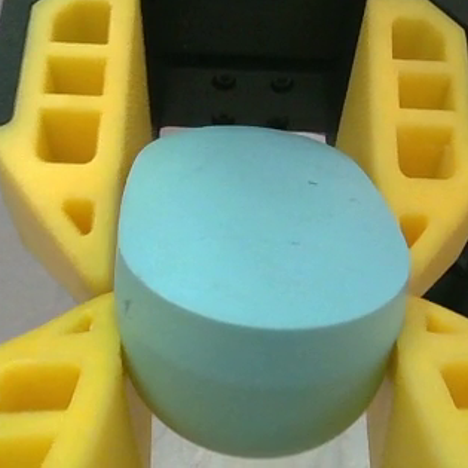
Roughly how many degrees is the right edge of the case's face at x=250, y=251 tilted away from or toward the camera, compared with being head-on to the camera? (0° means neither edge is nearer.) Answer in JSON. {"direction": "away", "degrees": 6}
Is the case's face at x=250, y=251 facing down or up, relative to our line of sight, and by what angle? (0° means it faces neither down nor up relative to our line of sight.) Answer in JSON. {"direction": "up", "degrees": 47}
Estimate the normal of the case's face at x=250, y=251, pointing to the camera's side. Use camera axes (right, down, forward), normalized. [0.06, -0.75, -0.65]
